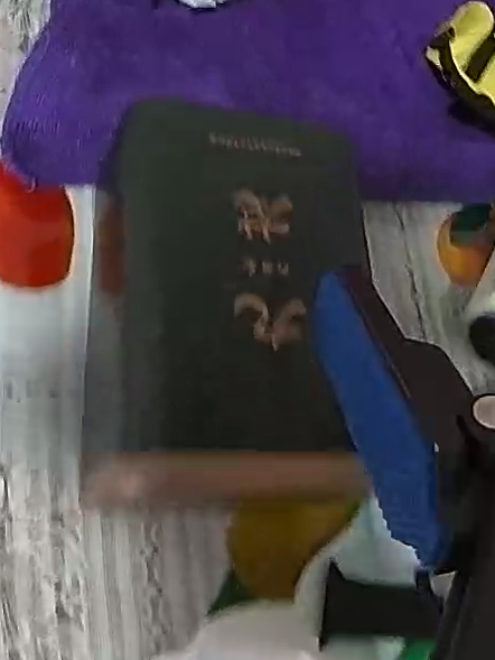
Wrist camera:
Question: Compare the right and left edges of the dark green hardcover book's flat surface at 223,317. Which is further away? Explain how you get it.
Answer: Normal (right, down, forward): (0.35, -0.32, -0.88)
Result: right

